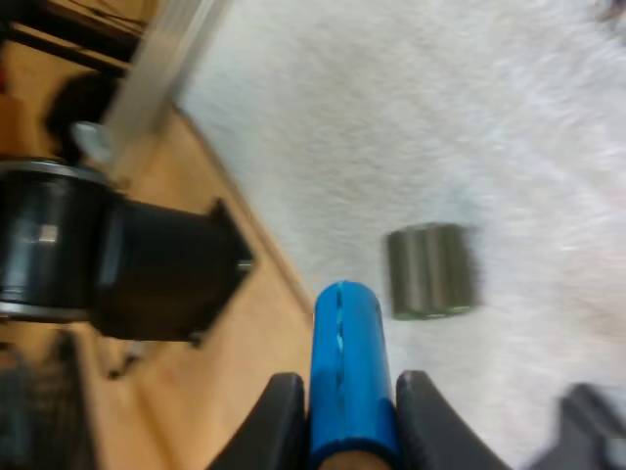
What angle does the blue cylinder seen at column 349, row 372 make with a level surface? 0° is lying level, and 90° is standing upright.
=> 38°
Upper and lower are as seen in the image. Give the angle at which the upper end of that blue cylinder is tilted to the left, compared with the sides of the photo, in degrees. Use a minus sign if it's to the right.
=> 2
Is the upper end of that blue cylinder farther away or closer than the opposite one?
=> Farther away
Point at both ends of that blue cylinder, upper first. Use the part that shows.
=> column 345, row 281 and column 353, row 469
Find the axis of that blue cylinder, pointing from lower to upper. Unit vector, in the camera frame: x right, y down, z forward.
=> (0.04, -0.33, 0.94)
